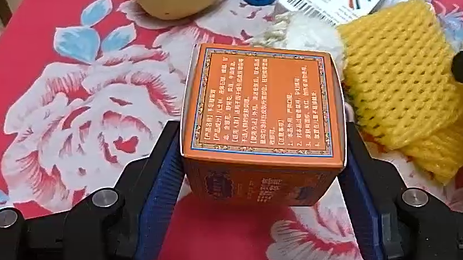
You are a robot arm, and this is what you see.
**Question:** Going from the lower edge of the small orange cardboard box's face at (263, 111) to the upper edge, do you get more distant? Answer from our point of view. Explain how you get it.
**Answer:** Normal (right, down, forward): (0.02, -0.46, -0.89)
Result: Yes.

